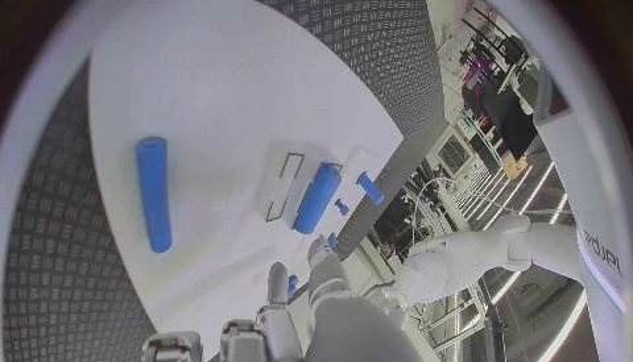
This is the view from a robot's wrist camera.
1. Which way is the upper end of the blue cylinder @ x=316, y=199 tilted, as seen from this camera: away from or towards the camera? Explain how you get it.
Ends: upper x=334, y=167; lower x=299, y=231
Axis, lower to upper (right, down, forward): x=0.49, y=-0.77, z=-0.41
Result: towards the camera
